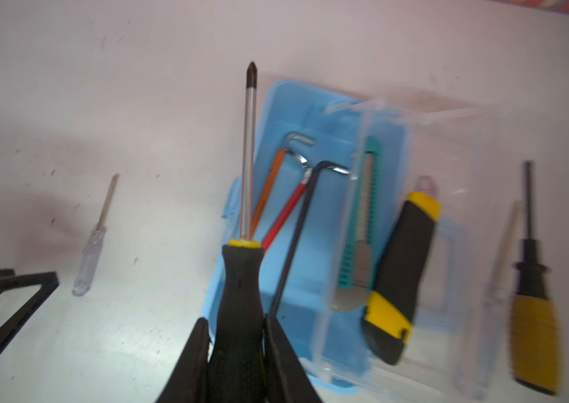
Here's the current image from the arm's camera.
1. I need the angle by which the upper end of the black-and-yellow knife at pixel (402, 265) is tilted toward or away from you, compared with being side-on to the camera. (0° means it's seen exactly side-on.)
Away from me by 17°.
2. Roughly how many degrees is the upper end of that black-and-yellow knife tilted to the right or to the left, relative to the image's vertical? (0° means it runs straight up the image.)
To the right by 18°.
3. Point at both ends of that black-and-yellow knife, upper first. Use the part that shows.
(430, 177) and (373, 355)
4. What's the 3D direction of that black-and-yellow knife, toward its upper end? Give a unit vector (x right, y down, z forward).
(0.42, -0.85, 0.32)
